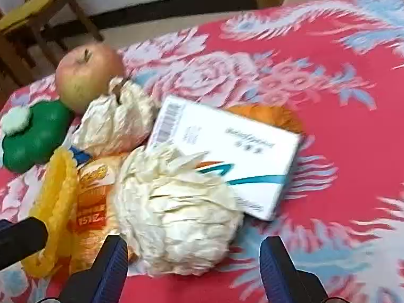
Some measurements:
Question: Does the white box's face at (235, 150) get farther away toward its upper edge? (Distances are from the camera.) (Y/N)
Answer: Y

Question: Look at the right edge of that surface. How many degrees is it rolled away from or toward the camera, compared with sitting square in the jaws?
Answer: Toward the camera by 25 degrees.

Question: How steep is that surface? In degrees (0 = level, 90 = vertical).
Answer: 30 degrees.

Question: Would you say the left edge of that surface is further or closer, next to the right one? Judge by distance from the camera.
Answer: Further.

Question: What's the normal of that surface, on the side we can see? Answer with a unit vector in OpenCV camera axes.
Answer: x=-0.41, y=-0.15, z=-0.90

